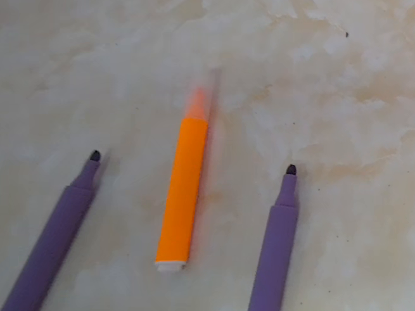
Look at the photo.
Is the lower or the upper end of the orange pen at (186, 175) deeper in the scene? upper
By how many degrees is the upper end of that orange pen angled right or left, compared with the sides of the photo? right by 10°
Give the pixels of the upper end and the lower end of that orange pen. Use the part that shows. (202, 84) and (169, 270)
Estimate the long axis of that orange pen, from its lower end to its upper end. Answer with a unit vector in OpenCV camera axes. x=0.11, y=-0.92, z=0.37
